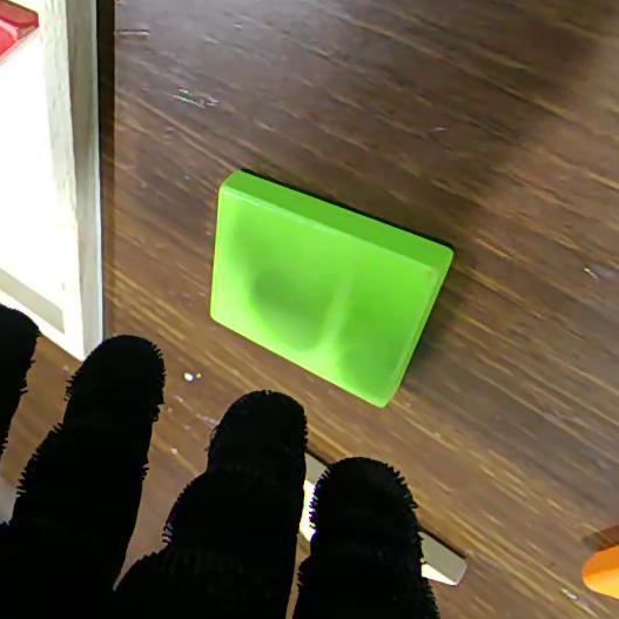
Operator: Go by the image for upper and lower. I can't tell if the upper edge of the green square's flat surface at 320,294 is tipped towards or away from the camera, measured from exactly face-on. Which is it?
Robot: Towards the camera.
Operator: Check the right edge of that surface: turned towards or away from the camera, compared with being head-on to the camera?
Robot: Towards the camera.
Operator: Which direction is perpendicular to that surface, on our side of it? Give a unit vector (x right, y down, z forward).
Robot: [-0.47, 0.61, -0.64]
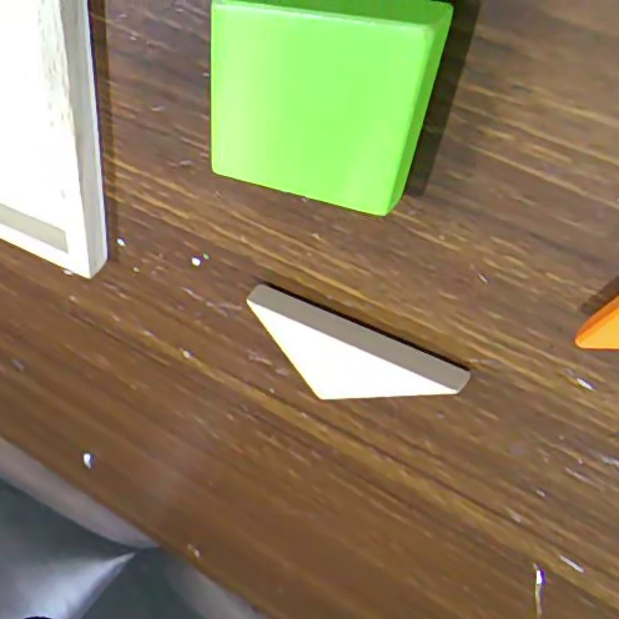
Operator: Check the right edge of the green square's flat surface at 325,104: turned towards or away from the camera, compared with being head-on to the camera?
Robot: Towards the camera.
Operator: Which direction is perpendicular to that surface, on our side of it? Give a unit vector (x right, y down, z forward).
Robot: [-0.46, 0.65, -0.60]
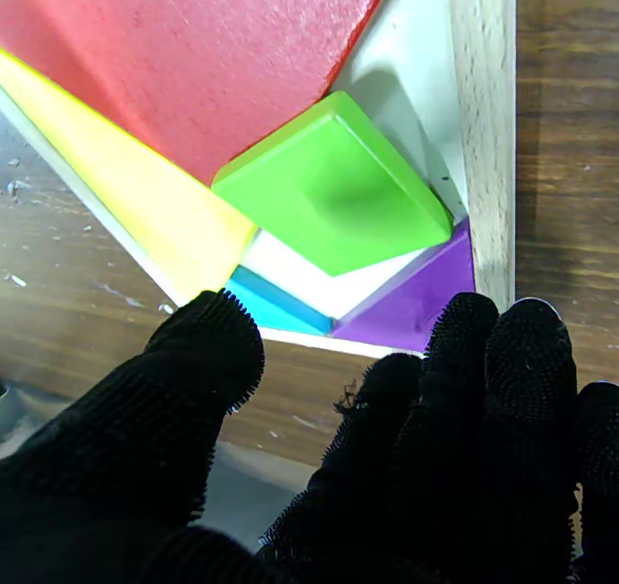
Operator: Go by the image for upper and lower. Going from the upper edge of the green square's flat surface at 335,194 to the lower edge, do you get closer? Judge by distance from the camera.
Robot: Nope.
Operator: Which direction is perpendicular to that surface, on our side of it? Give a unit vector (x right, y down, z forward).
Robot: [-0.35, 0.79, -0.50]
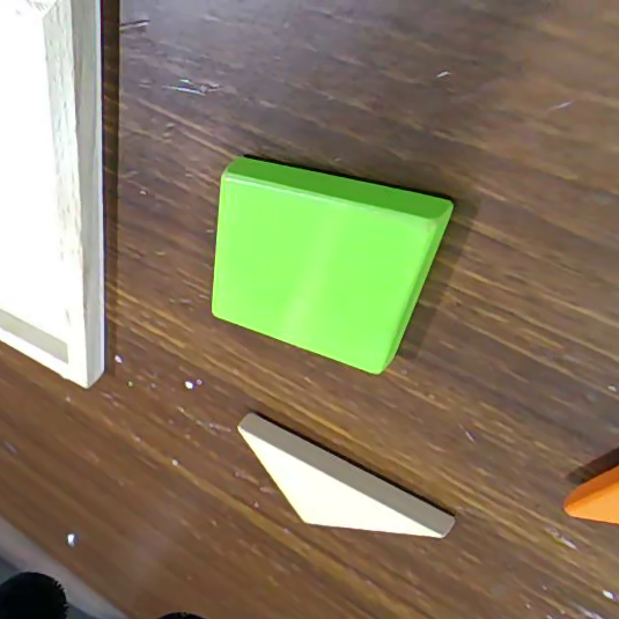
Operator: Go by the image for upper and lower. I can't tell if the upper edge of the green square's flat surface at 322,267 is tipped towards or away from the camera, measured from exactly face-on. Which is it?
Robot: Towards the camera.
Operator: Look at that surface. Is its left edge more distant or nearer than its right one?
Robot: More distant.
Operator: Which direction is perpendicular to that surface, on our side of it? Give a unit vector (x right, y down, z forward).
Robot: [-0.44, 0.58, -0.69]
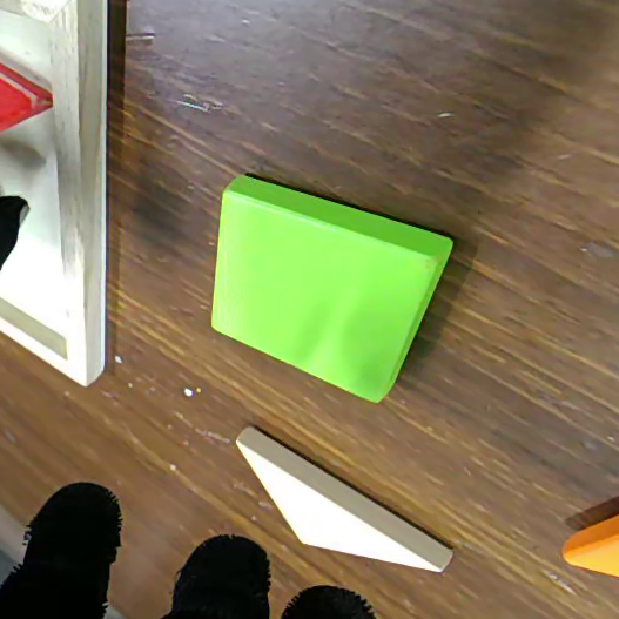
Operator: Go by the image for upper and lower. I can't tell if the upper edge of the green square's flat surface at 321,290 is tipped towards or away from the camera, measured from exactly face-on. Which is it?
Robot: Towards the camera.
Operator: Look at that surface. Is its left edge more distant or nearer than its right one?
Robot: More distant.
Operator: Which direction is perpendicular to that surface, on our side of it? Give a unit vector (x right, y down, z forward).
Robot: [-0.46, 0.57, -0.68]
